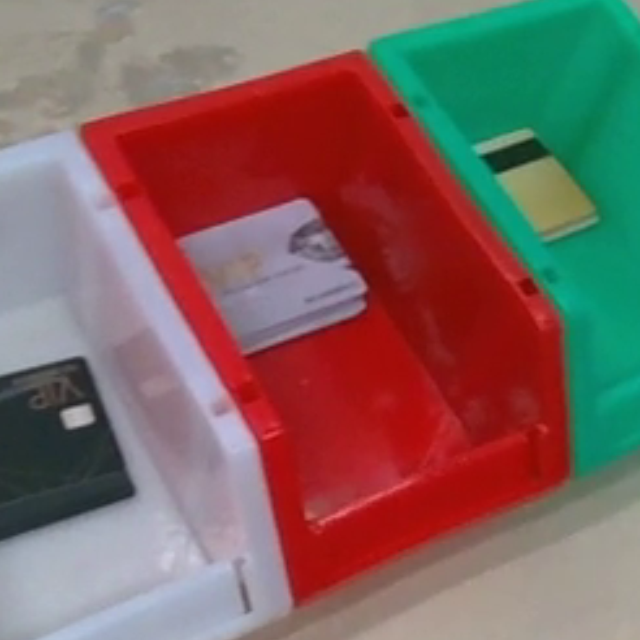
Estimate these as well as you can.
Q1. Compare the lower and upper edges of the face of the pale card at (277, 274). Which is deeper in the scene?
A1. upper

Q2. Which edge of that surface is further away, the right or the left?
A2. right

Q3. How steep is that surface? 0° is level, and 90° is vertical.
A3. 2 deg

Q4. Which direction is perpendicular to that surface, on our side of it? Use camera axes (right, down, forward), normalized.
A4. x=0.19, y=-0.56, z=-0.81

